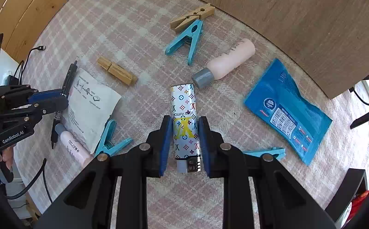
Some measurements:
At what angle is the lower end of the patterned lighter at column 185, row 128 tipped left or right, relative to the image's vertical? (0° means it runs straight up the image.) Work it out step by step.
Ends: lower column 190, row 172; upper column 180, row 84
Result: 6° right
